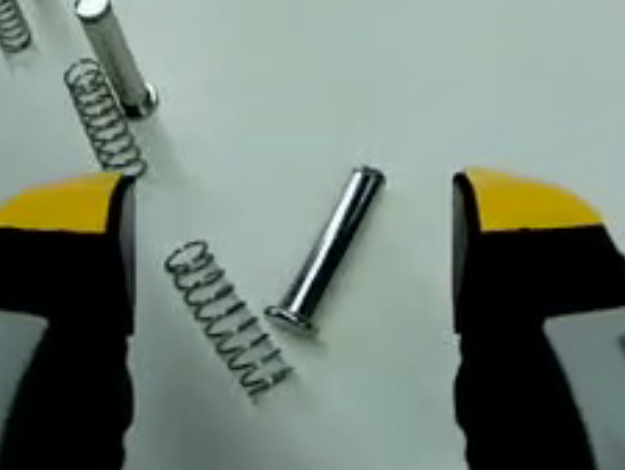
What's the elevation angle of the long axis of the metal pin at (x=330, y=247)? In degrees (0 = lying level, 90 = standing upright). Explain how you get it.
Ends: lower (x=287, y=325); upper (x=371, y=167)
Axis, upper to lower (right, down, forward): x=-0.43, y=0.83, z=-0.35
Up: x=-0.03, y=-0.32, z=-0.95
Result: 4°
